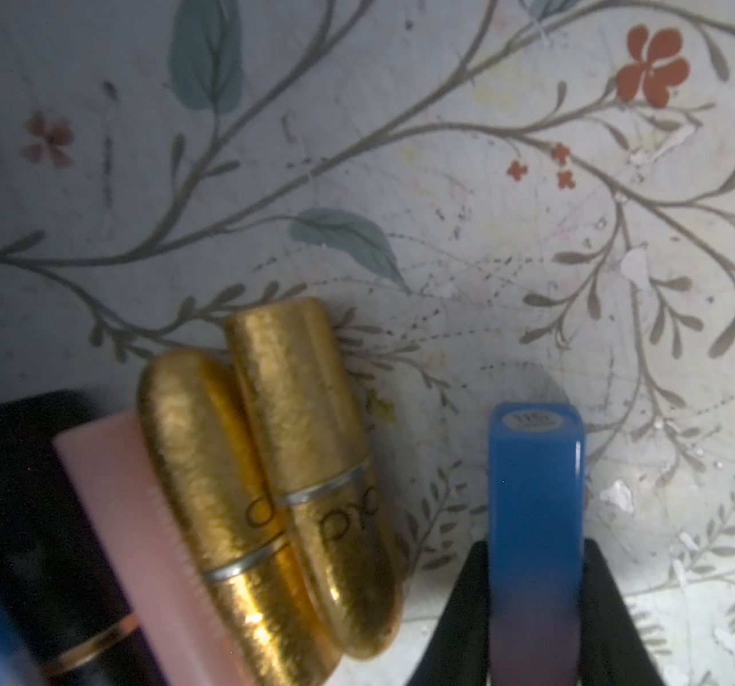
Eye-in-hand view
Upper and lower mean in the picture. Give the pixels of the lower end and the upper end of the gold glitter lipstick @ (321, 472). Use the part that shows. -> (375, 656) and (272, 304)
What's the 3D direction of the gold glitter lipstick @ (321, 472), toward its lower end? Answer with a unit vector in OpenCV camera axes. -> (0.25, 0.97, 0.03)
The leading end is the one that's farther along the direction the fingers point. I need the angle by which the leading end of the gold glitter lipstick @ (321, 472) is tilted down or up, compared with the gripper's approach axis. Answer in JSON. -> {"direction": "up", "degrees": 70}
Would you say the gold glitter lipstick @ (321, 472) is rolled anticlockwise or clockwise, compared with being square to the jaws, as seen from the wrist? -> anticlockwise
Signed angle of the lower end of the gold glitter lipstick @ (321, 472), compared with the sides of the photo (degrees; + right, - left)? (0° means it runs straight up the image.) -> 16
